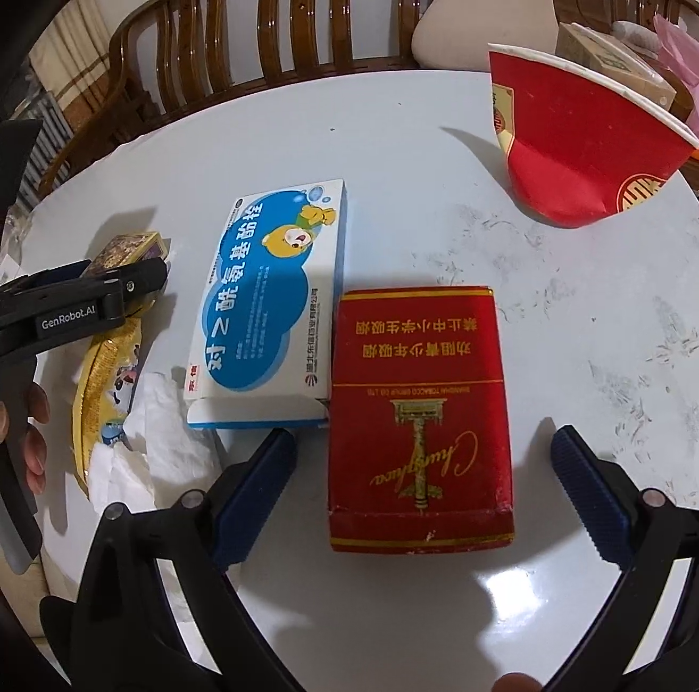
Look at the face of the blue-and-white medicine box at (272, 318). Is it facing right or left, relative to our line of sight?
Left.
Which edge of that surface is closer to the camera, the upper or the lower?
The lower edge.
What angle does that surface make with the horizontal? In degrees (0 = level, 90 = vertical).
4 degrees.
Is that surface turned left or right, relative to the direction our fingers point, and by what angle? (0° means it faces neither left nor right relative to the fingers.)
Right by 4 degrees.
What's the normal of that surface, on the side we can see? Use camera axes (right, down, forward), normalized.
x=-0.15, y=-0.39, z=-0.91
